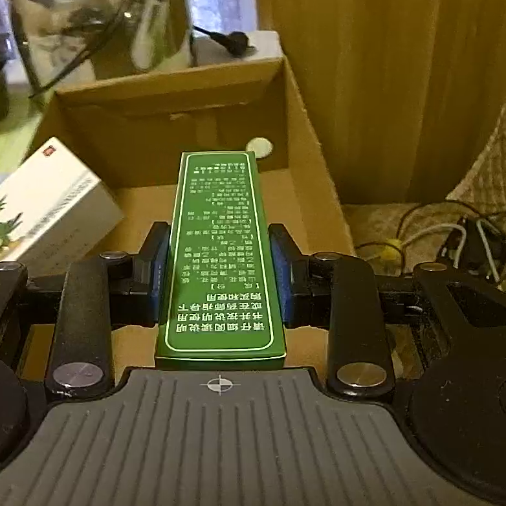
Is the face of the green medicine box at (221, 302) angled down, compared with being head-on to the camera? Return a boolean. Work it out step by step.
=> Normal (right, down, forward): x=0.00, y=-0.72, z=-0.69
Result: False
